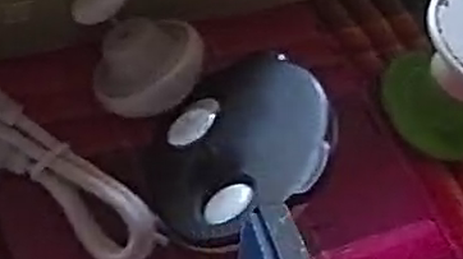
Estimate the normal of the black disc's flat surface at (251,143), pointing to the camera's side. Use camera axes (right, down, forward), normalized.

(-0.37, -0.54, -0.75)

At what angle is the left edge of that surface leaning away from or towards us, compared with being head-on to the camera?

away by 25°

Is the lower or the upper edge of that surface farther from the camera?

upper

